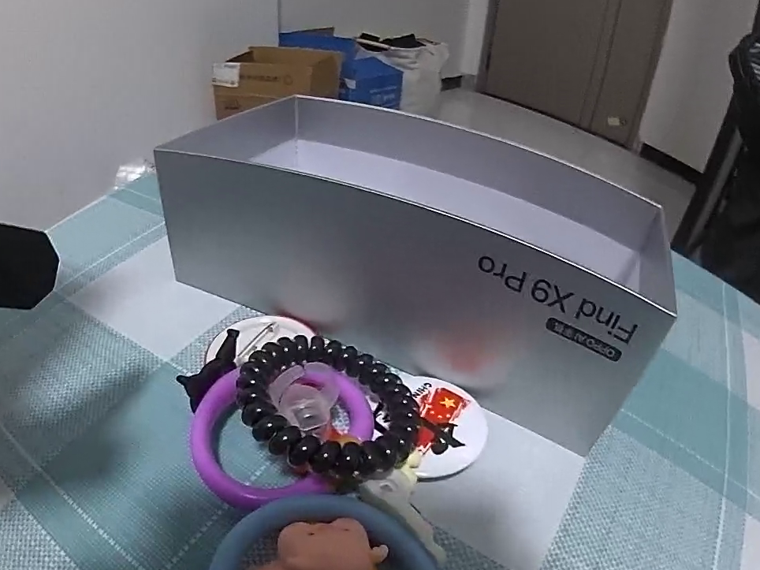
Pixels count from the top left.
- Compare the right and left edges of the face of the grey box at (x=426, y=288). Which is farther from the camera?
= The left edge
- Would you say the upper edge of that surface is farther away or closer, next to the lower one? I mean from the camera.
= Closer
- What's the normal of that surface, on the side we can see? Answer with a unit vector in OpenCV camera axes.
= [-0.45, 0.47, -0.76]
